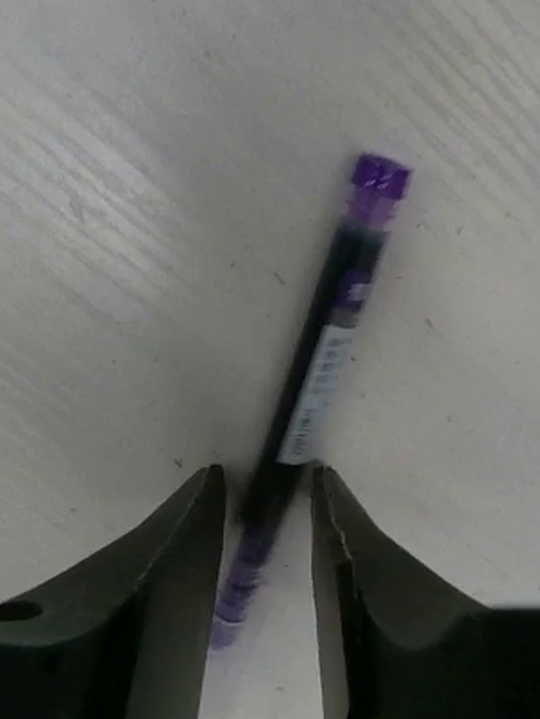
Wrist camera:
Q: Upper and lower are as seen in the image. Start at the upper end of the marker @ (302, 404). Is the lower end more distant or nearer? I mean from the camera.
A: more distant
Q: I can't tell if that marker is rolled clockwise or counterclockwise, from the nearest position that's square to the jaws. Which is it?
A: clockwise
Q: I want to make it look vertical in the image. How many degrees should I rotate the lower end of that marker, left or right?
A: turn it 19 degrees right
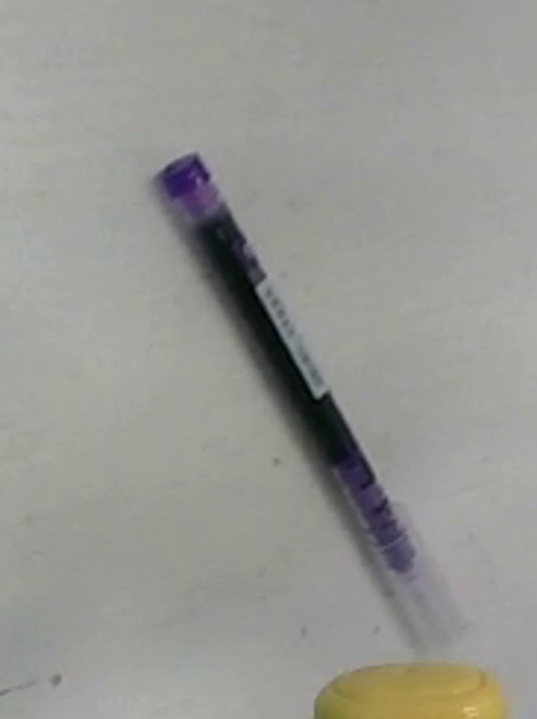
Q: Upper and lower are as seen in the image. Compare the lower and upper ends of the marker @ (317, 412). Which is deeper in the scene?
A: the lower end
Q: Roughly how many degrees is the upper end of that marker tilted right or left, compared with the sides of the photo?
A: 29 degrees left
